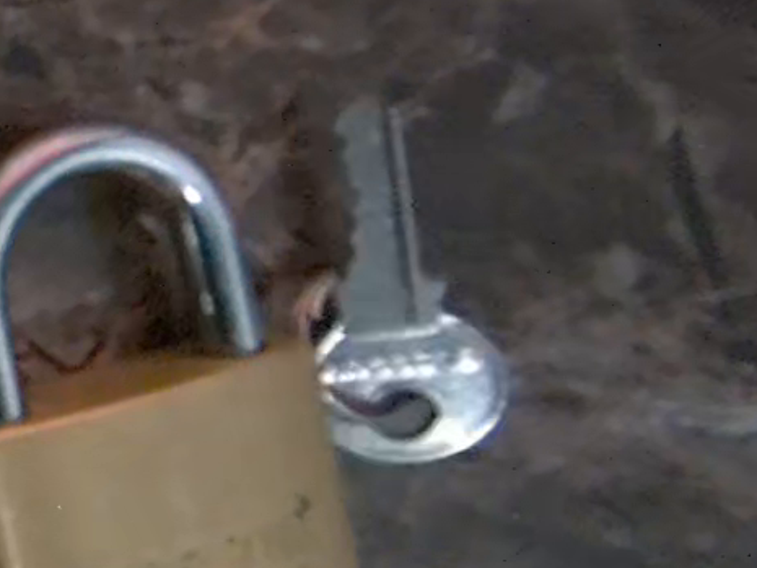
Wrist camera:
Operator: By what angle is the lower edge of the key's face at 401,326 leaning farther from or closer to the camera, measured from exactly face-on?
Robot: 5 degrees farther from the camera
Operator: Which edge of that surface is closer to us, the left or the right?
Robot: the left edge
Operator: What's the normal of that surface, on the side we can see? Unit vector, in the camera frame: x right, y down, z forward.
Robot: x=0.65, y=0.03, z=-0.76
